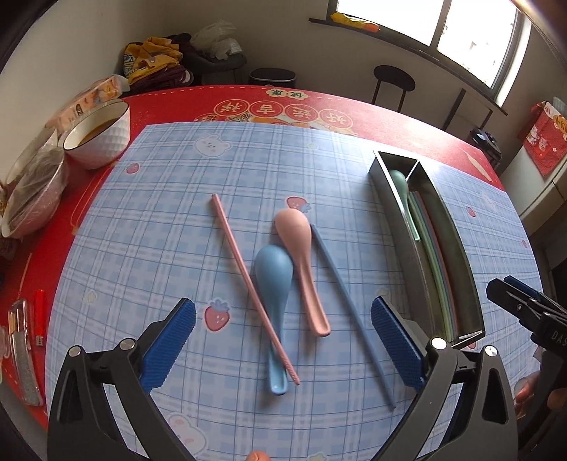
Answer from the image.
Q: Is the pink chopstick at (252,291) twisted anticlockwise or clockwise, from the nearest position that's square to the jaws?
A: anticlockwise
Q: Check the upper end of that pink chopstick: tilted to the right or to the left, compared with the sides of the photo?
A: left
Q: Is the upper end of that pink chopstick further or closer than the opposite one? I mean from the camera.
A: further
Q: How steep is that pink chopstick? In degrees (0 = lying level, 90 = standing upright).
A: 1°
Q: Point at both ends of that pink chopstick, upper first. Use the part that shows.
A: (213,193) and (298,385)
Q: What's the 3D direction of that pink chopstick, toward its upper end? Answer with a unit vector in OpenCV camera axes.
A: (-0.43, -0.77, 0.47)
